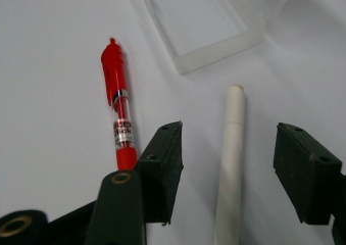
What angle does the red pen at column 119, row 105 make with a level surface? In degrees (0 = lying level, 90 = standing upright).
0°.
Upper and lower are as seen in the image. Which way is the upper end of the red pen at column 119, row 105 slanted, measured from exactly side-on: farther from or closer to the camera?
Farther.
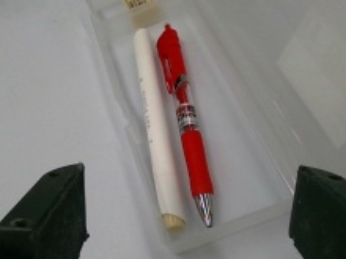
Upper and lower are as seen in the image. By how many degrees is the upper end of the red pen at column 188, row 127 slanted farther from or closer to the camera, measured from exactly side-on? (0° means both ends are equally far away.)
37° farther.
